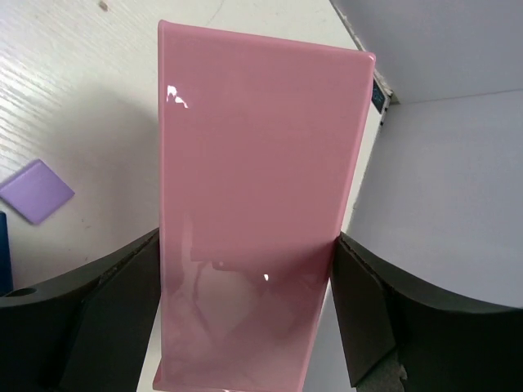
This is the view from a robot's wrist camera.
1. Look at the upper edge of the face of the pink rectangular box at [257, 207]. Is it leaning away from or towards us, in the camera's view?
Towards.
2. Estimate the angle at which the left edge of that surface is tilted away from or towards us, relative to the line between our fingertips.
Towards by 4 degrees.
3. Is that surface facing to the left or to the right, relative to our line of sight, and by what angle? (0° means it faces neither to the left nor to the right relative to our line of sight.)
Right by 4 degrees.
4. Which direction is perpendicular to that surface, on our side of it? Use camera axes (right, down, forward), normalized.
(0.07, 0.36, -0.93)
